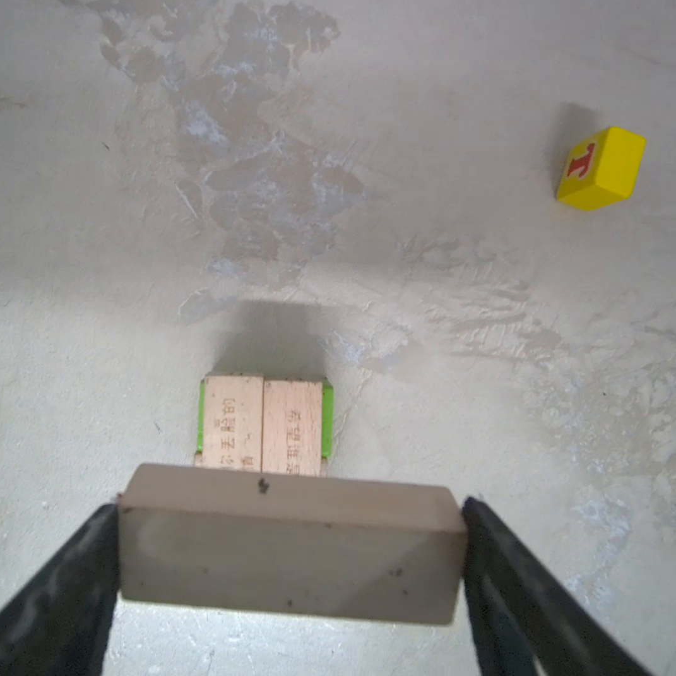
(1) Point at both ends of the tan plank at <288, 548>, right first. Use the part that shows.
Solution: <468, 561> and <111, 536>
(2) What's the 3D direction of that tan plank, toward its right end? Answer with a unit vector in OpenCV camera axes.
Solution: (0.99, 0.06, 0.12)
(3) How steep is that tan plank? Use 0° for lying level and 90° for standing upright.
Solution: 1 degree
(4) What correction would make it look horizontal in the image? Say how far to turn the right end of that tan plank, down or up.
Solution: turn it 4 degrees up
